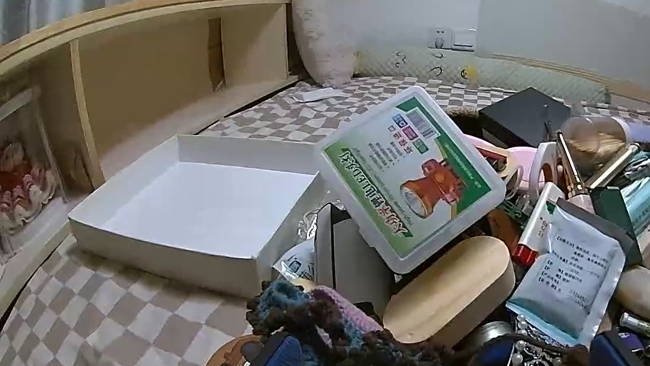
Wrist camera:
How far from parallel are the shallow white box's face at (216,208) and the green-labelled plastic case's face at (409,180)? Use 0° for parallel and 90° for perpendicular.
43°

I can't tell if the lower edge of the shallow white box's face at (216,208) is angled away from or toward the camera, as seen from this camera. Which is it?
Toward the camera

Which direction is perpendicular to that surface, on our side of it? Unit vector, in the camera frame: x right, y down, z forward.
x=-0.01, y=-0.89, z=-0.46

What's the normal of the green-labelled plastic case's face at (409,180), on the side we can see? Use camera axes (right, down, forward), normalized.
x=-0.17, y=-0.35, z=-0.92

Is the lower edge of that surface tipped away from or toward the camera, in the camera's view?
Toward the camera

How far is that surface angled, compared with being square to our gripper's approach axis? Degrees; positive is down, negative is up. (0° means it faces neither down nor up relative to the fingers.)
-27

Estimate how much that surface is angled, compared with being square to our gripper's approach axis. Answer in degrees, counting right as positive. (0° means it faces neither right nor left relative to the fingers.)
10

